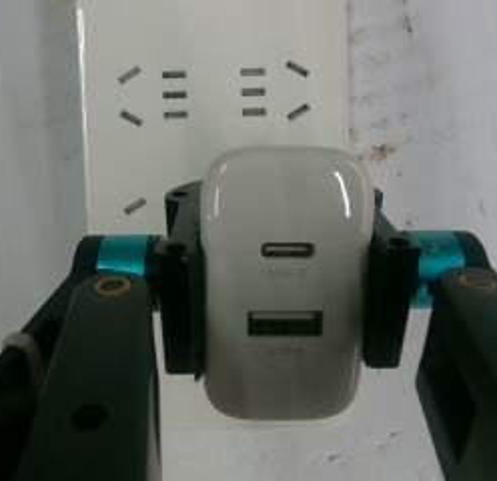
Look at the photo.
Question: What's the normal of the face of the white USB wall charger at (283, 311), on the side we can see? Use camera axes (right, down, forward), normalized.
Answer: (0.01, 0.17, -0.98)

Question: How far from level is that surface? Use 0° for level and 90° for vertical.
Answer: 6 degrees

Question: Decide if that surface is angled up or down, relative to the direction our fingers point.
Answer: up

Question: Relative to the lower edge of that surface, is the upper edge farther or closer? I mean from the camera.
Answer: closer

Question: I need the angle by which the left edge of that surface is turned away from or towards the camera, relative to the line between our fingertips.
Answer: 1 degree away

